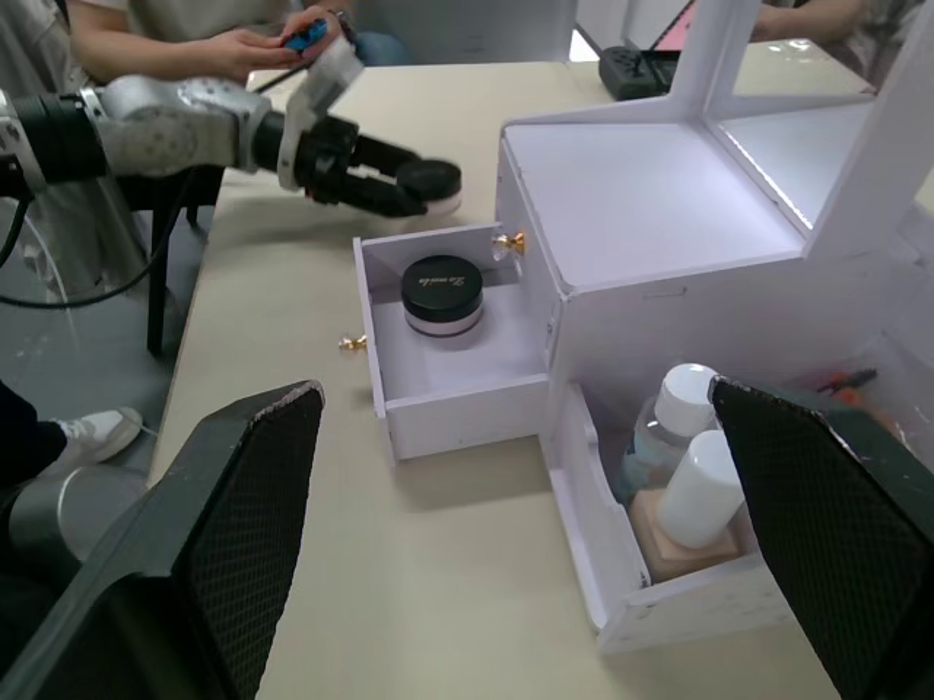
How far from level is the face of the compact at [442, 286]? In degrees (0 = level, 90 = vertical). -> 5 degrees
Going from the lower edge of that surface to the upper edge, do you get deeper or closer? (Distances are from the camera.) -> deeper
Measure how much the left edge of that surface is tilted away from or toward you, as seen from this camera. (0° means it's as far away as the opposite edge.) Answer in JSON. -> {"direction": "away", "degrees": 5}
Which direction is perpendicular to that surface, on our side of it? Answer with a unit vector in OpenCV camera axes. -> x=-0.03, y=-0.61, z=-0.79
